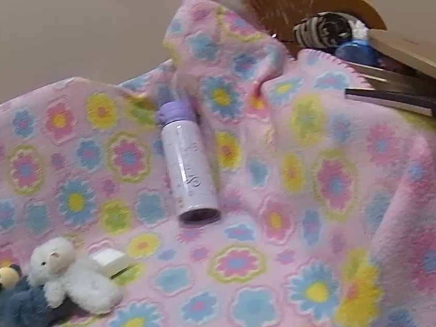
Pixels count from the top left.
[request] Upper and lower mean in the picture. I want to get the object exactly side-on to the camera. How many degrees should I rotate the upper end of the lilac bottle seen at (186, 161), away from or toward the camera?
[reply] Turn it toward the camera by 28 deg
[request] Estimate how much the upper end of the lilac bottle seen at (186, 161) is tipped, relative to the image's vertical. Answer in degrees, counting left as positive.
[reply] 14
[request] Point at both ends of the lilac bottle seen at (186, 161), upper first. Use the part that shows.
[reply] (169, 99) and (201, 223)
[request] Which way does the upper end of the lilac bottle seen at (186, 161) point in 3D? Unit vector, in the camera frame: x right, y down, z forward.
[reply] (-0.22, -0.87, 0.44)
